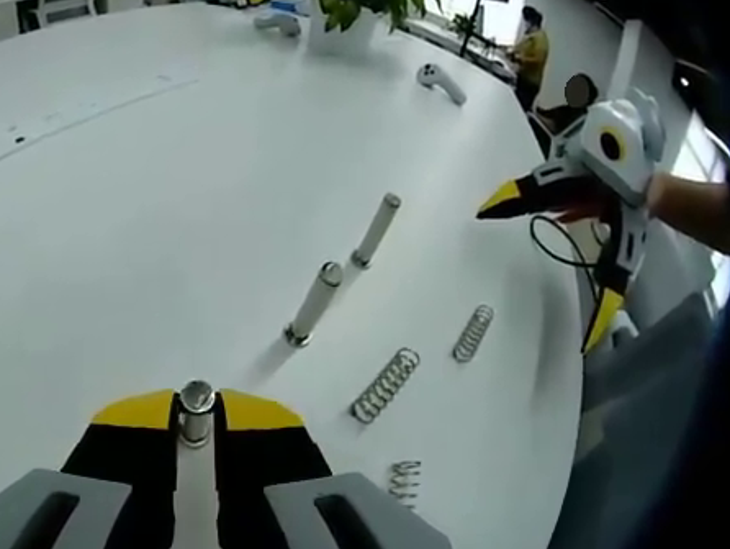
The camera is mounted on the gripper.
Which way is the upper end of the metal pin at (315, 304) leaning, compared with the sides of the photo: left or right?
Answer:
right
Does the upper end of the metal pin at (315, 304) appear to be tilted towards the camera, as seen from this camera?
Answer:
yes
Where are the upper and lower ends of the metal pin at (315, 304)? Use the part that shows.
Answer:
(336, 263) and (291, 344)
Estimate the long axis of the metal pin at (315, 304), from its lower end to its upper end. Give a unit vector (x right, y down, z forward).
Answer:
x=0.39, y=-0.62, z=-0.68
